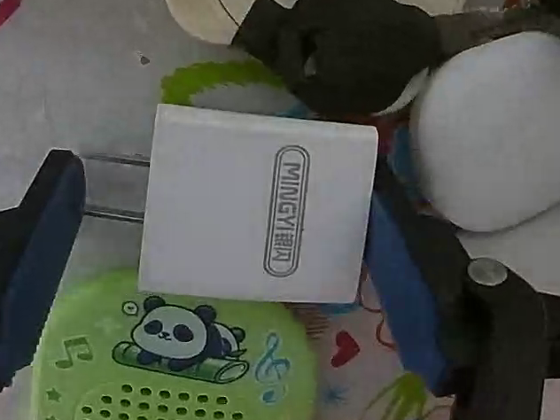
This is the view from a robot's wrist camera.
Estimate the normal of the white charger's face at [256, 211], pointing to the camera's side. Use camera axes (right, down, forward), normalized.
(0.17, 0.20, -0.96)

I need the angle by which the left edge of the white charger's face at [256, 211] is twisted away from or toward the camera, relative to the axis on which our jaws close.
Toward the camera by 2 degrees.

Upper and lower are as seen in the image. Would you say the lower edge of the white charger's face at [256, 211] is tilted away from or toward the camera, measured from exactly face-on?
Away from the camera.

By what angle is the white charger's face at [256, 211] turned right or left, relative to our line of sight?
Right by 7 degrees.

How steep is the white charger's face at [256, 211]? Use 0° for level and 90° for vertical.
0 degrees.

